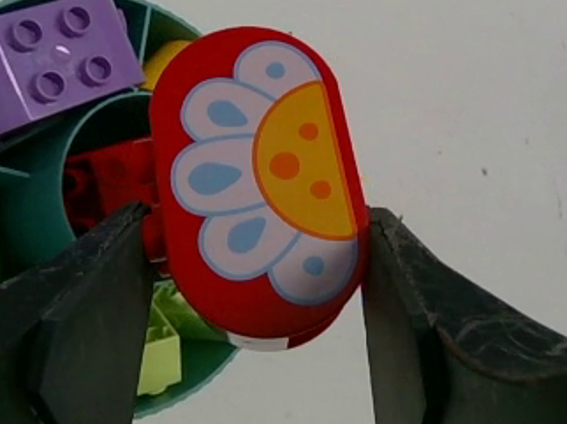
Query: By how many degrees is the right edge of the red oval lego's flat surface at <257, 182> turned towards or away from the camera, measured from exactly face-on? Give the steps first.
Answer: Normal (right, down, forward): (0.01, -0.21, -0.98)
Result: Towards by 2 degrees.
